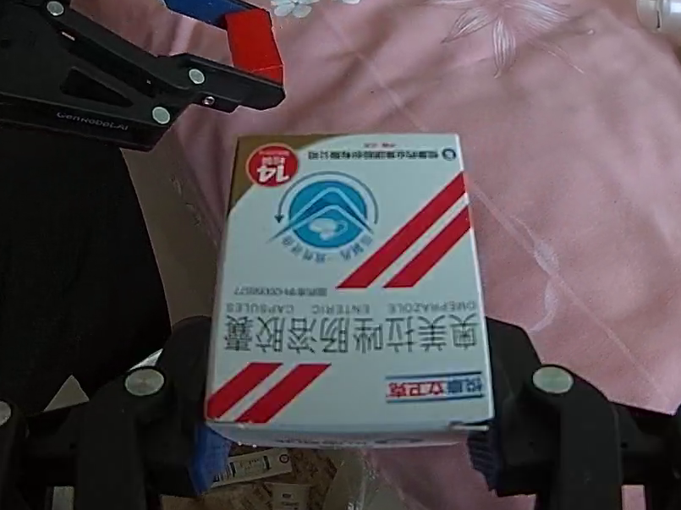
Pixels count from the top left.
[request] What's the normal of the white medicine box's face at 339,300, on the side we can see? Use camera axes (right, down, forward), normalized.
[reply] [-0.01, -0.42, -0.91]
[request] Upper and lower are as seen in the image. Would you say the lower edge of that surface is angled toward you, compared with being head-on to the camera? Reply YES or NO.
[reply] YES
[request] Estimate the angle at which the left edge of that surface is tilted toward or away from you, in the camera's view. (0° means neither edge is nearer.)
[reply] Away by 1°.
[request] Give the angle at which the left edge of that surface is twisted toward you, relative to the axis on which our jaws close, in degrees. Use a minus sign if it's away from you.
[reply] 0
